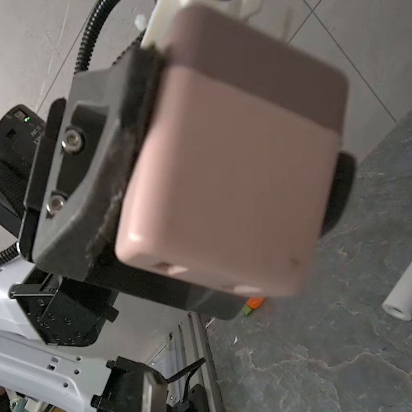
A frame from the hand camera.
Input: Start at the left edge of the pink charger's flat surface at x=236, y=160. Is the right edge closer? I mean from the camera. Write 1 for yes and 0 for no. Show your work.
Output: Normal (right, down, forward): (0.33, -0.15, -0.93)
Result: 0
